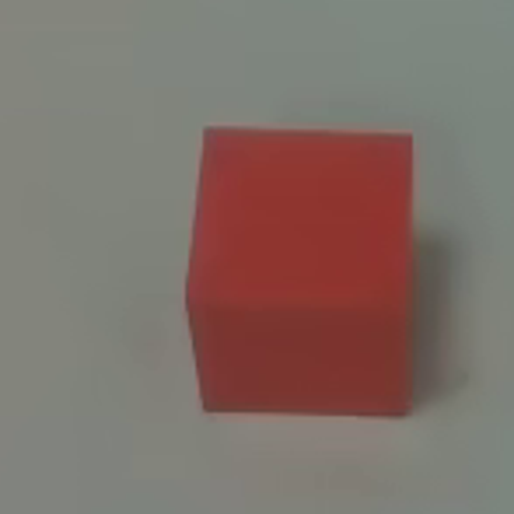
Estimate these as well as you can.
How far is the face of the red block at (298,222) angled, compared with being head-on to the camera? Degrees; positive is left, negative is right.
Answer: 0
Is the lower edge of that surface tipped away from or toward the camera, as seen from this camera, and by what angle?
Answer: 38° toward the camera
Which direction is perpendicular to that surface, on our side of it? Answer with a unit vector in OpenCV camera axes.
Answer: [-0.01, -0.60, -0.80]
